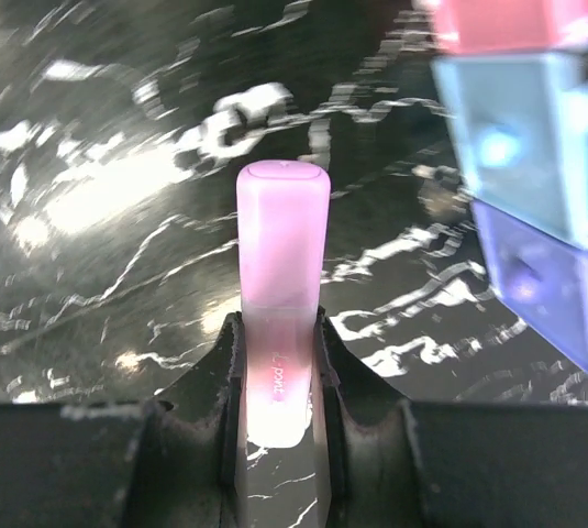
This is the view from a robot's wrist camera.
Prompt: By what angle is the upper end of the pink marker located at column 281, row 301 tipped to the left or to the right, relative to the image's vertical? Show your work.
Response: Ends: upper column 284, row 161; lower column 277, row 447
Result: 1° right

